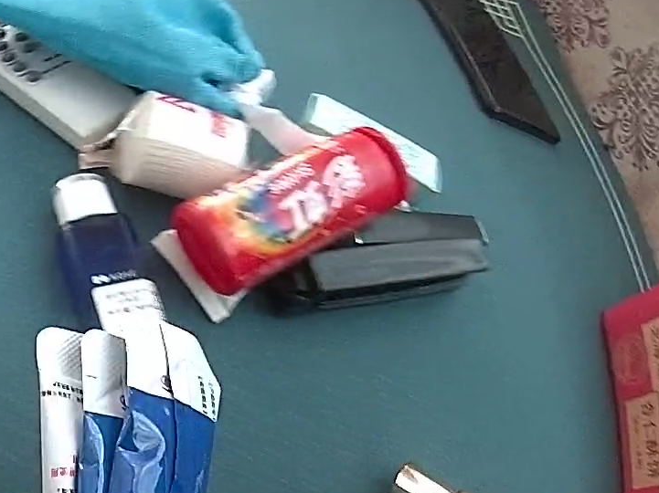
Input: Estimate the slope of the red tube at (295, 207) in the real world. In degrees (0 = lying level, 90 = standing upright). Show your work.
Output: Ends: right (396, 150); left (195, 267)
Axis, left to right (right, down, forward): x=0.71, y=-0.46, z=0.53
Up: x=0.43, y=-0.51, z=-0.75
Result: 8°
